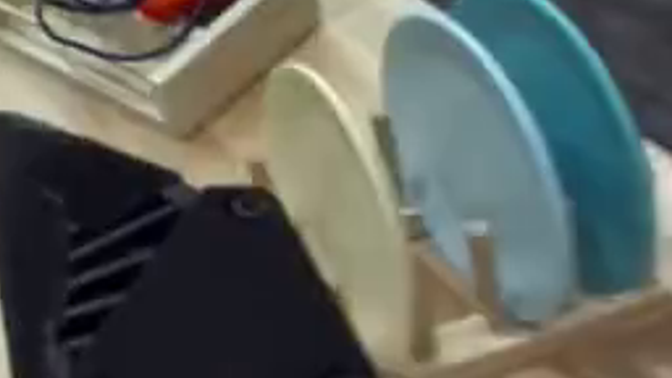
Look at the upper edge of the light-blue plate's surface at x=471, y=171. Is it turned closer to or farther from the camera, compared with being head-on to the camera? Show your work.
Normal (right, down, forward): x=-0.91, y=0.25, z=-0.33
Result: closer
